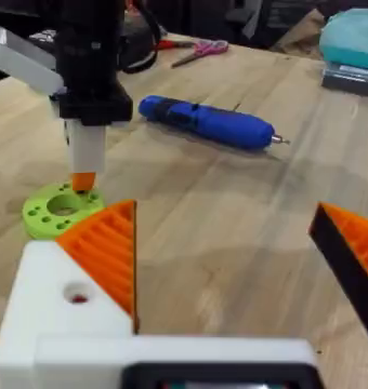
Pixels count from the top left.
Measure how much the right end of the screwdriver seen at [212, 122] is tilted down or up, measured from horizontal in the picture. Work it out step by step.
Ends: right [288, 142]; left [139, 103]
Result: 15° down.
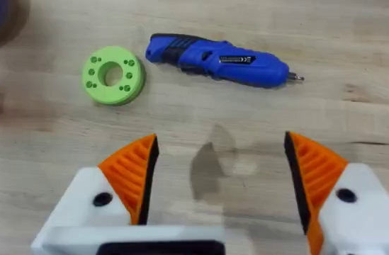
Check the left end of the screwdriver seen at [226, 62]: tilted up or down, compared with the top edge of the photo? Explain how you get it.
Ends: left [147, 43]; right [304, 80]
Result: Up.
